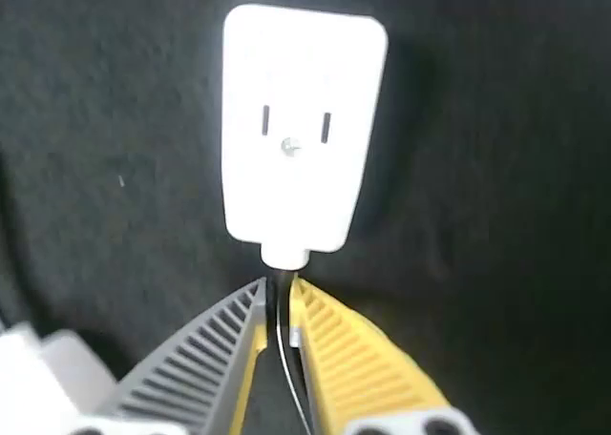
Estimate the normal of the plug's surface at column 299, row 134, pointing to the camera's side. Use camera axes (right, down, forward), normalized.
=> [-0.06, 0.38, -0.92]
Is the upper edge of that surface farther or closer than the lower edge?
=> Closer
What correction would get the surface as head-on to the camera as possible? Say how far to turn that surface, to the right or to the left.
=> Turn it 4 deg right
